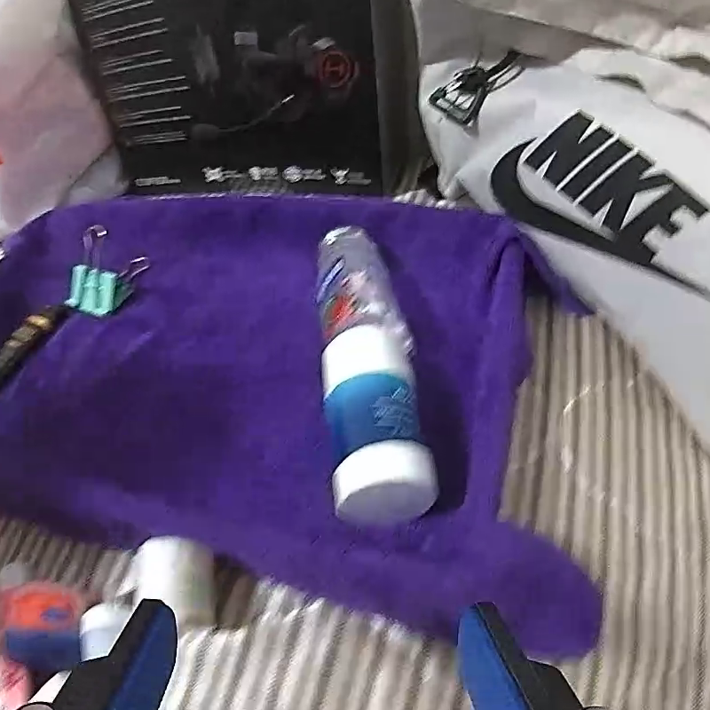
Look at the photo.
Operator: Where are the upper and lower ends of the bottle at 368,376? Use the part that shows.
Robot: 343,228 and 389,525
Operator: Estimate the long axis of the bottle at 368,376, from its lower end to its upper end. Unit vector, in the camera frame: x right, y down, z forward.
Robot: [-0.10, -0.72, 0.69]
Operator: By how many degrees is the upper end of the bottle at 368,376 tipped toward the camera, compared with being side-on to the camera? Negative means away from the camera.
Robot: -45
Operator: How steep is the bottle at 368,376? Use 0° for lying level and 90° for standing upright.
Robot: 1°
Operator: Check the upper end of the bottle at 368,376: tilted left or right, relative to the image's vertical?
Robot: Left
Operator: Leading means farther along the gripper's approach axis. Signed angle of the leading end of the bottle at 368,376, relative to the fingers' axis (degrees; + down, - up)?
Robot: -43
